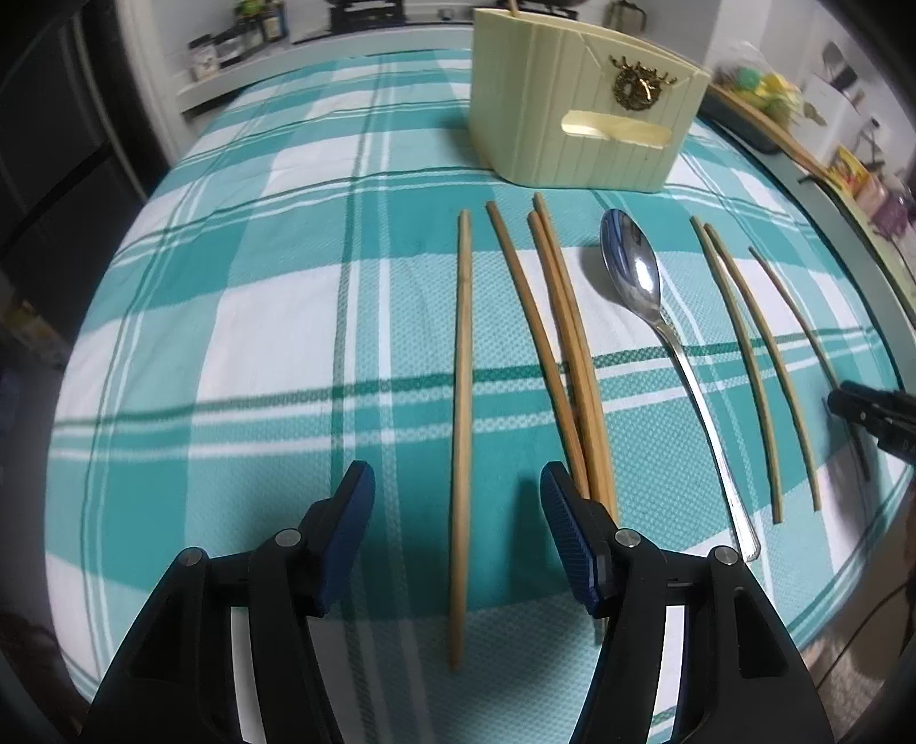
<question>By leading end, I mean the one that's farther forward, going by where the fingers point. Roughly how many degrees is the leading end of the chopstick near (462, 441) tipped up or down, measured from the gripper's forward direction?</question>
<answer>up by 48°</answer>
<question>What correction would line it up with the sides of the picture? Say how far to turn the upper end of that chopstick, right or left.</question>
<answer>turn it left by 1°</answer>
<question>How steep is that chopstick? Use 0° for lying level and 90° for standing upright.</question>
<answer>0°</answer>
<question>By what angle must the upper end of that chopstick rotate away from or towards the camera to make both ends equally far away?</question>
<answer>turn it towards the camera by 27°</answer>
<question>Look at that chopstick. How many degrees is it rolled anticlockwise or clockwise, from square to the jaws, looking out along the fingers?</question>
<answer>clockwise by 2°</answer>
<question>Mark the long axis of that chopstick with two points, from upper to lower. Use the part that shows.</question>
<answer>(465, 209) and (456, 670)</answer>
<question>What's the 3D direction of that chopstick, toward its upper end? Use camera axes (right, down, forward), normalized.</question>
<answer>x=0.02, y=-0.88, z=0.47</answer>
